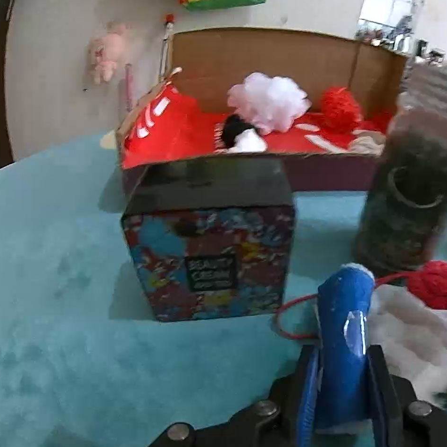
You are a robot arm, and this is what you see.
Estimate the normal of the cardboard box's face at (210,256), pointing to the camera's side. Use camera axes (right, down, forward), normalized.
(0.00, 0.60, -0.80)
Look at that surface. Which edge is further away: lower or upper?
Lower
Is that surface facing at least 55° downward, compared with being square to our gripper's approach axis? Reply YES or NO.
NO
